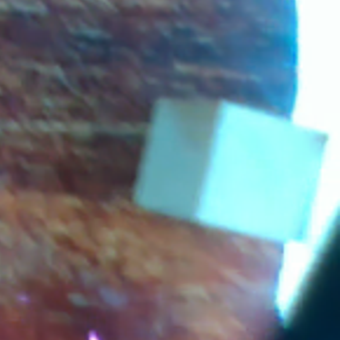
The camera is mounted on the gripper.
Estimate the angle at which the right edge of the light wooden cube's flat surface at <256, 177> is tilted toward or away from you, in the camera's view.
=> Away from me by 32°
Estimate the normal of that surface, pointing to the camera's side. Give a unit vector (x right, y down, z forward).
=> [0.48, 0.10, -0.87]
